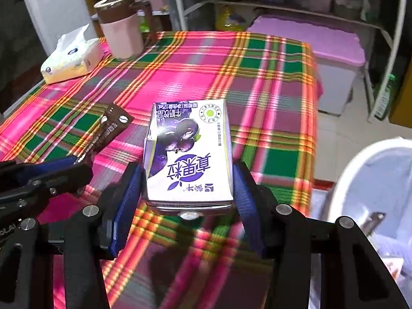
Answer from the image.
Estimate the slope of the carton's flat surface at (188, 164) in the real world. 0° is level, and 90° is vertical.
10 degrees
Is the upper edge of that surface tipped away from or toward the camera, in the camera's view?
Away
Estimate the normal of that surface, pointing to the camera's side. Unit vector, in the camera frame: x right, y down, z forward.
x=-0.05, y=-0.45, z=-0.89
